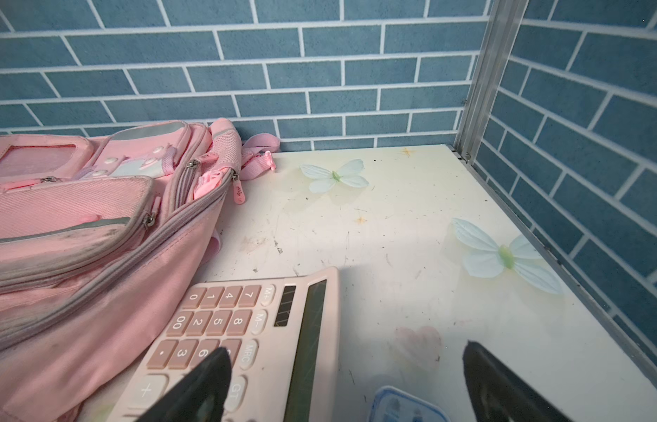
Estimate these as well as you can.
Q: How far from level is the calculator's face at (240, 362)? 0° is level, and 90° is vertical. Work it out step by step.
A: Normal (right, down, forward): [-0.21, -0.78, -0.59]
Up: [-0.04, -0.78, -0.62]
Result: 10°
